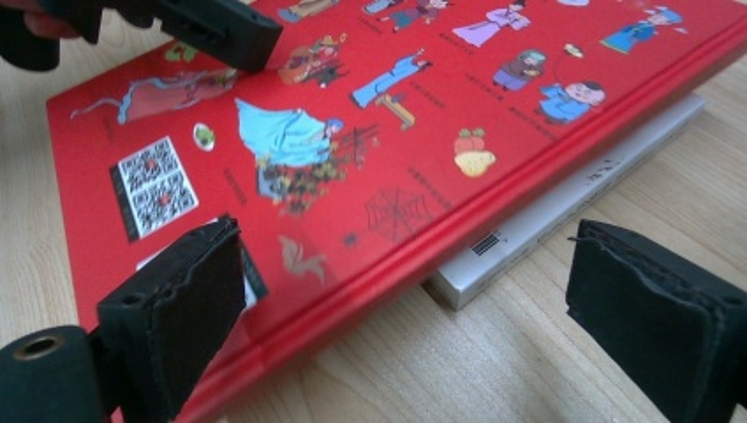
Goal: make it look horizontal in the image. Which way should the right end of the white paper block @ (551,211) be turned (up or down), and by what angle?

Turn it down by 37 degrees

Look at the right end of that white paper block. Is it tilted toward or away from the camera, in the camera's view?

Away

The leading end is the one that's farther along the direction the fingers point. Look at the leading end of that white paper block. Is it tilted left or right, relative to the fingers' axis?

Right

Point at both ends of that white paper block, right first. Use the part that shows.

(700,98) and (435,299)

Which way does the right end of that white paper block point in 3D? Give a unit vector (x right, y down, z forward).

(0.81, -0.54, 0.22)

